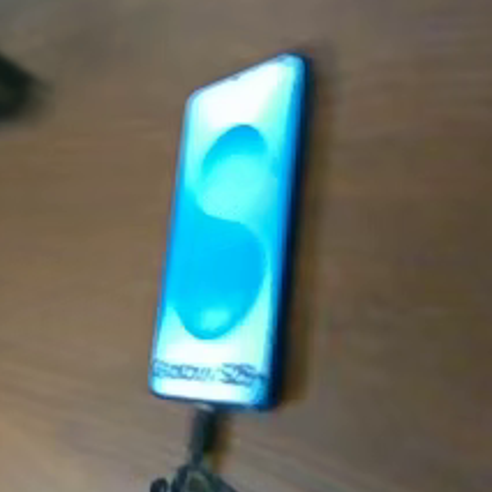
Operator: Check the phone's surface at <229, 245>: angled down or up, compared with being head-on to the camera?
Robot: Up
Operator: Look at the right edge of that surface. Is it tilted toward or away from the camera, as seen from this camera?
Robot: Toward the camera
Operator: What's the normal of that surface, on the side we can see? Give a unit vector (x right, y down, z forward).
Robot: x=-0.69, y=-0.26, z=-0.68
